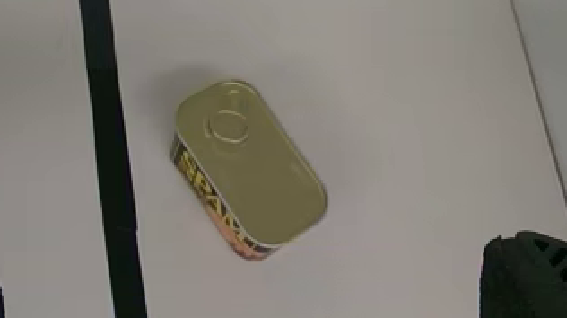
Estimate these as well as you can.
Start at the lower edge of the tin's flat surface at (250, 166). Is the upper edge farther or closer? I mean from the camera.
farther
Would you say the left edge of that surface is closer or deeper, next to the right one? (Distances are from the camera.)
closer
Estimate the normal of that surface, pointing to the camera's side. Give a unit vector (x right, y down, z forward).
(0.22, -0.34, -0.91)
